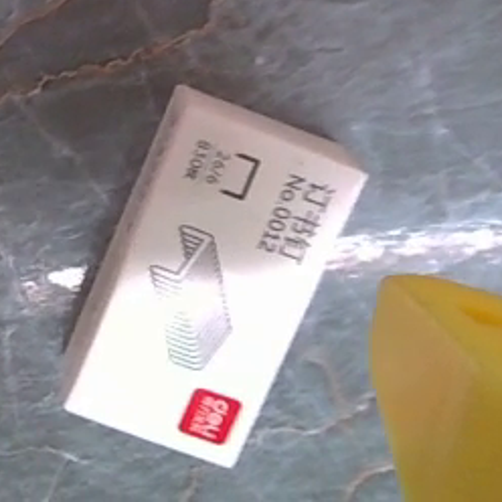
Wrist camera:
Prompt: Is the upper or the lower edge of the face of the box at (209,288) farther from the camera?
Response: The lower edge

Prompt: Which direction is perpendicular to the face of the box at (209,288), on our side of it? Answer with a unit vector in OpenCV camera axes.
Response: x=0.16, y=0.38, z=-0.91

